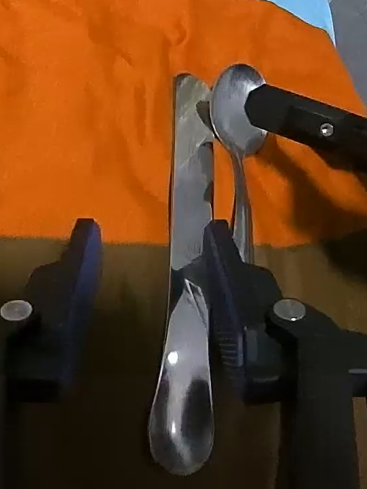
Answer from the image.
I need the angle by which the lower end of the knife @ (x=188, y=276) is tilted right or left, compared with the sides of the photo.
left by 3°
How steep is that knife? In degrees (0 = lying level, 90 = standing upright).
7°
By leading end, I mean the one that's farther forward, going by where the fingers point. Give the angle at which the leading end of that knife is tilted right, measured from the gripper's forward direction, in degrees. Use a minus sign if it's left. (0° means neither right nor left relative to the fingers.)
6
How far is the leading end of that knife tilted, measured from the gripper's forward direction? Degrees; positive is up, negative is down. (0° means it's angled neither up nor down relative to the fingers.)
32
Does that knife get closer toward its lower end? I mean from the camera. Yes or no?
yes
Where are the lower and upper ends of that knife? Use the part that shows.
(x=175, y=474) and (x=193, y=74)
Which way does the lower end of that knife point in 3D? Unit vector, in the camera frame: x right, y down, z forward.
x=-0.04, y=0.90, z=-0.44
